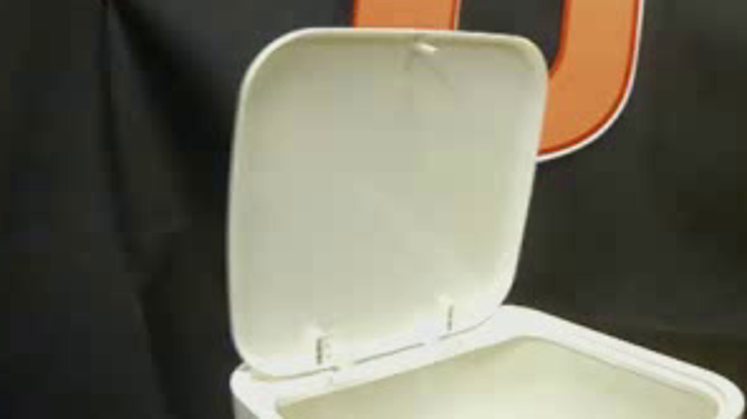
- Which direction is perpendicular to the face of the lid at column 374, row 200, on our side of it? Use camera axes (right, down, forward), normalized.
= x=0.59, y=0.30, z=-0.75
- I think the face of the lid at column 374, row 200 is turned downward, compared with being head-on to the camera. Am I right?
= yes
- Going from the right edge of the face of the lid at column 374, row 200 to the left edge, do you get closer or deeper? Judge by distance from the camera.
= closer
